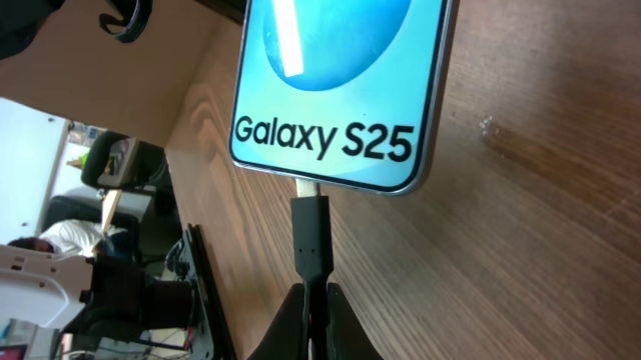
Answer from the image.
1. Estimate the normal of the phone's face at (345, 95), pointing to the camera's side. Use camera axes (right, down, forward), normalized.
(-0.56, -0.02, -0.83)
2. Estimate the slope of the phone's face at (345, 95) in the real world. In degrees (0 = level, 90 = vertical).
19 degrees
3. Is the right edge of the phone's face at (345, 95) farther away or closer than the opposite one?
closer
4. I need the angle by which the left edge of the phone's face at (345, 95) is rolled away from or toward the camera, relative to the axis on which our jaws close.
away from the camera by 34 degrees
